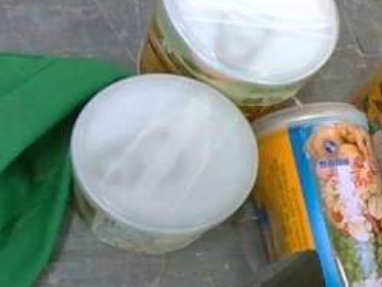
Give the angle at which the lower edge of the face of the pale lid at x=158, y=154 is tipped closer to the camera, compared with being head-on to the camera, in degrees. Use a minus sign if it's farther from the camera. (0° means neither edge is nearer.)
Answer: 17
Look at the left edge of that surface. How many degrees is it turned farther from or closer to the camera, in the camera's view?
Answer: 6 degrees closer
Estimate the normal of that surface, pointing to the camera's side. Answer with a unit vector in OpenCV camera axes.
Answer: (0.15, -0.30, -0.94)
